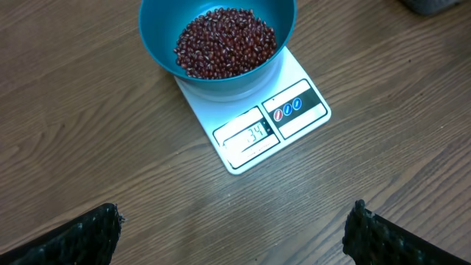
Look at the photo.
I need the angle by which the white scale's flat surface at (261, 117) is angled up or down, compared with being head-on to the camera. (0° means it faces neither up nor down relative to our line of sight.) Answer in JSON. {"direction": "up", "degrees": 13}
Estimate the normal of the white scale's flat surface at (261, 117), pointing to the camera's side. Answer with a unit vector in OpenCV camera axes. (-0.02, -0.17, -0.99)
